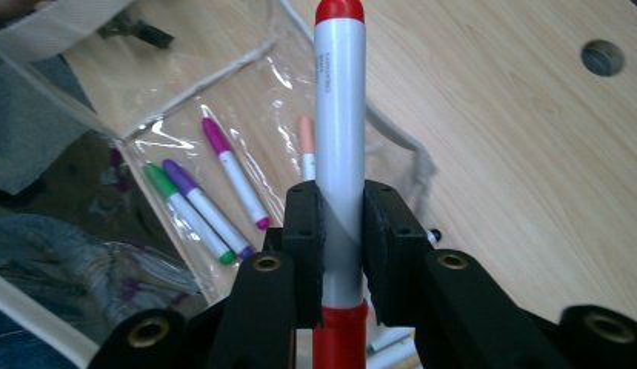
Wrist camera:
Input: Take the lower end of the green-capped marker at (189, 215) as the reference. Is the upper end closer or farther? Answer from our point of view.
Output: farther
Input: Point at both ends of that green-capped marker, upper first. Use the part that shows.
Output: (145, 164) and (231, 262)
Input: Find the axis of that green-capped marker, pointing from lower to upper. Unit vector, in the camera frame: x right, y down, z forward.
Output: [-0.70, -0.69, 0.18]
